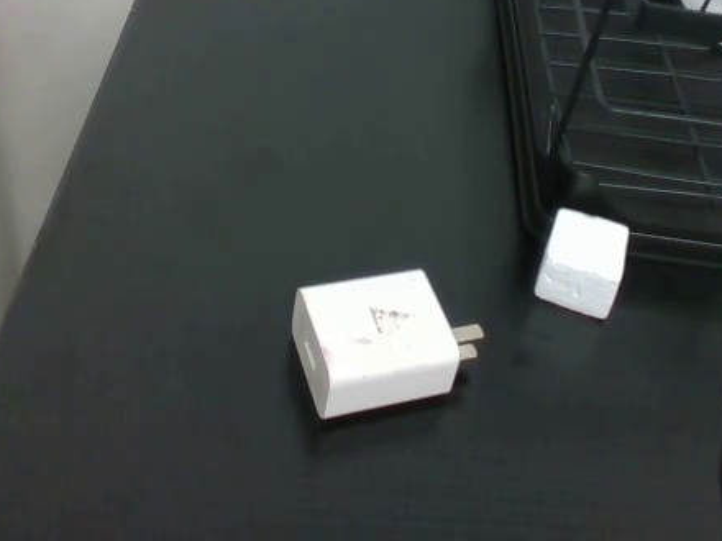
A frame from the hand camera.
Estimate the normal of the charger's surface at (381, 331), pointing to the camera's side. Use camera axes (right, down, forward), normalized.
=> (0.11, -0.66, -0.74)
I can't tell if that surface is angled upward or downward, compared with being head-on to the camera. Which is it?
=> upward
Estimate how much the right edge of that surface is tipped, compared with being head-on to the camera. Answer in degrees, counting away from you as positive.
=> 9
